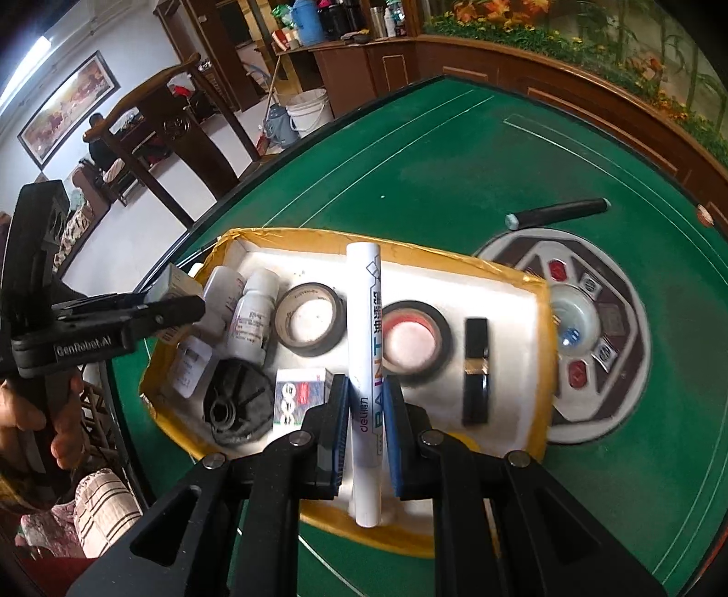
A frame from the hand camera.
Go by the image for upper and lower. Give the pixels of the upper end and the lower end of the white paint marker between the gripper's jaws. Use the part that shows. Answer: [363, 242] and [369, 527]
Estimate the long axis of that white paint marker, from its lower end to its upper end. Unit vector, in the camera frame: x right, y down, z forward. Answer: x=-0.02, y=-1.00, z=0.09
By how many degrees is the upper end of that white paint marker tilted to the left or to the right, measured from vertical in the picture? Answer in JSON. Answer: {"direction": "left", "degrees": 1}
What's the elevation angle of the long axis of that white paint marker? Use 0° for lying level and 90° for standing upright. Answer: 24 deg
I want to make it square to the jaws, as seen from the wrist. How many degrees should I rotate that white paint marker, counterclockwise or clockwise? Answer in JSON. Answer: {"turn": "CW", "degrees": 1}
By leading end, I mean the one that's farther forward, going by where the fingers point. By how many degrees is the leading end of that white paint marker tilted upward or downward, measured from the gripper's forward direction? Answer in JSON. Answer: {"direction": "up", "degrees": 72}
